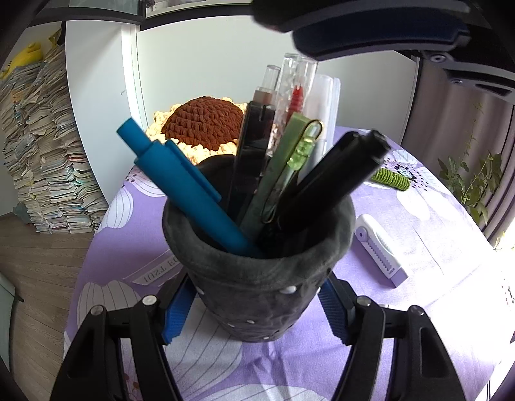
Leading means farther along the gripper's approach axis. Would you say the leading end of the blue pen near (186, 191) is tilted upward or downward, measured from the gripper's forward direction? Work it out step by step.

Ends: lower (254, 259); upper (125, 121)
Axis, upper to lower (right, down, forward): (0.47, 0.66, 0.59)
Fingers: (-0.01, -0.22, 0.98)
Result: downward

